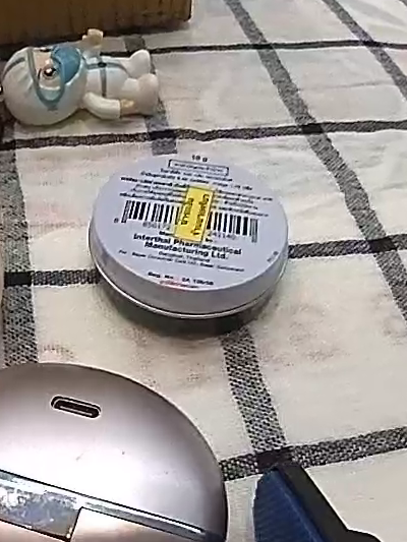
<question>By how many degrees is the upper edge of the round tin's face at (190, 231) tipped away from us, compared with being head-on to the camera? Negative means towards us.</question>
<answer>44</answer>
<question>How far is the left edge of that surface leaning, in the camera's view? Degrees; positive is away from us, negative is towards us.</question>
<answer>-7</answer>
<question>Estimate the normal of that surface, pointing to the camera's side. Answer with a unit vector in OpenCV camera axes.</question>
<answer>x=0.10, y=-0.64, z=-0.76</answer>
